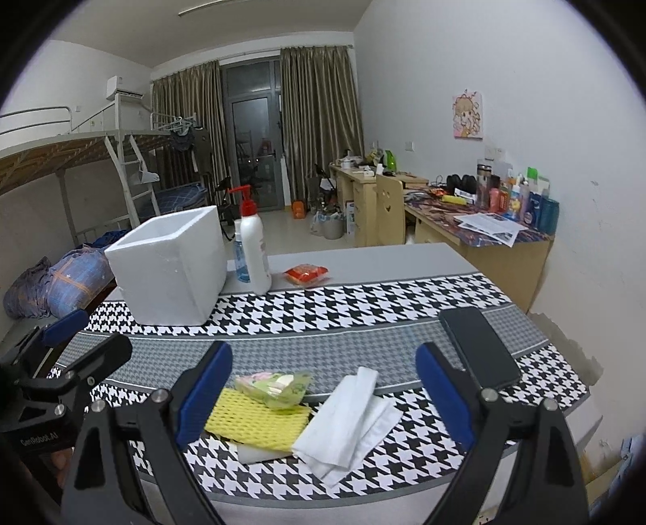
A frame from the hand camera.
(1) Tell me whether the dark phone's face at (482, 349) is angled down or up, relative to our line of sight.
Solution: Up
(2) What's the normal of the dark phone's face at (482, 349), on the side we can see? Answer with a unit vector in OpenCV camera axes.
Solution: x=-0.07, y=-0.89, z=-0.45
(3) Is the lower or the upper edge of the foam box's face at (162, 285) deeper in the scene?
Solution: The lower edge
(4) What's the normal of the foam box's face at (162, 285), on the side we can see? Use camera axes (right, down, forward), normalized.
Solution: x=0.05, y=0.46, z=-0.89
